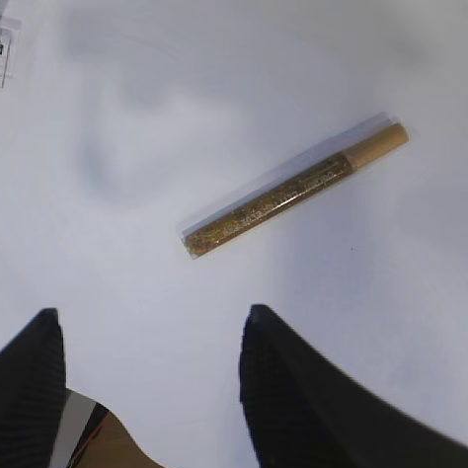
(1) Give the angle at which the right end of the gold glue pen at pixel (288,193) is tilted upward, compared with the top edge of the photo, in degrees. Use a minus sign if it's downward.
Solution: 29
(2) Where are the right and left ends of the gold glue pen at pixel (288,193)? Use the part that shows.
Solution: (405,130) and (187,248)
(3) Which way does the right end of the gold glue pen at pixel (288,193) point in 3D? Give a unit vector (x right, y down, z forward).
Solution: [0.87, -0.48, -0.04]
